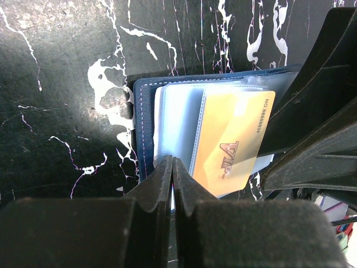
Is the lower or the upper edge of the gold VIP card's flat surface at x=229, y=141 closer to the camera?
upper
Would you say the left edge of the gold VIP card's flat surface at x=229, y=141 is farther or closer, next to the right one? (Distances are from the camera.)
closer
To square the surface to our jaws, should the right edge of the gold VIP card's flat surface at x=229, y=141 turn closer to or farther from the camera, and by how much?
turn it 19 degrees closer to the camera
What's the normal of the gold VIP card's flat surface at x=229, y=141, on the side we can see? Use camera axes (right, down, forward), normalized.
x=0.33, y=0.48, z=-0.81
